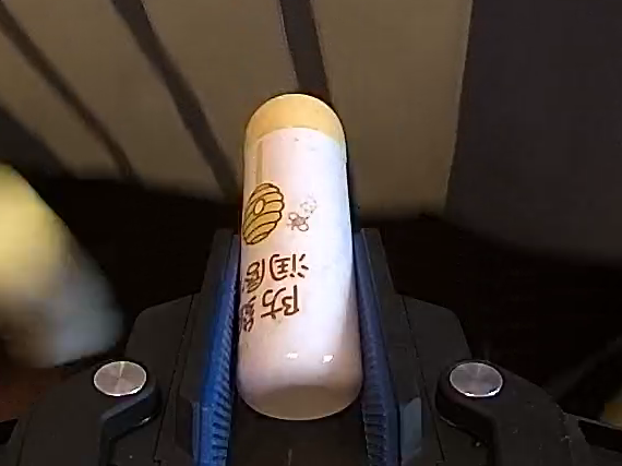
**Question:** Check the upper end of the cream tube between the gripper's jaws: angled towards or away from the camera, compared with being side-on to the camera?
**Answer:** Away.

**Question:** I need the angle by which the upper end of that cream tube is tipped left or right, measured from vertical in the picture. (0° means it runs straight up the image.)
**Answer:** 0°.

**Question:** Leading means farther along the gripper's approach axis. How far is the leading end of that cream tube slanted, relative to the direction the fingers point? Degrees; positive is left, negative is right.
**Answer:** 0

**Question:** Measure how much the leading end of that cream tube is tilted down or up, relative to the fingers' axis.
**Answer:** 24° up.

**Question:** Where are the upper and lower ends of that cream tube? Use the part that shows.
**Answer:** 294,94 and 294,419

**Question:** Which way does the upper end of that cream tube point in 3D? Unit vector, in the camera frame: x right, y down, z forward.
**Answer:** x=-0.02, y=-0.77, z=0.64

